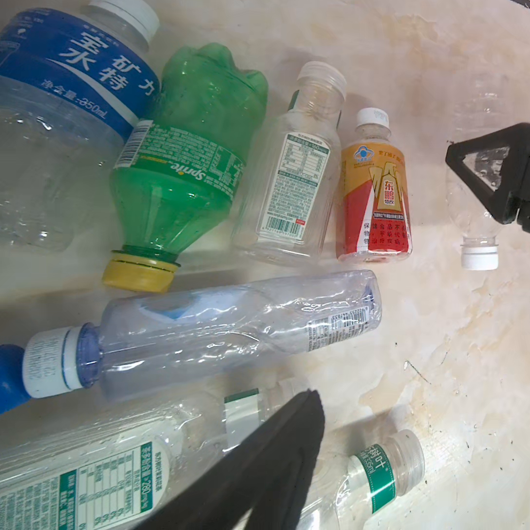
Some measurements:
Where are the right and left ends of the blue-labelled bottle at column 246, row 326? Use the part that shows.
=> column 380, row 298 and column 22, row 372
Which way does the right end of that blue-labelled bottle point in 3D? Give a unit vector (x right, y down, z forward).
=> [0.99, -0.11, 0.00]
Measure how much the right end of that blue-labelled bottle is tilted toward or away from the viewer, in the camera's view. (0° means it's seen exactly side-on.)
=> 3° toward
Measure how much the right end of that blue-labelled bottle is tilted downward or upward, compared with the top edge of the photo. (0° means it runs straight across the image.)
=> 12° up
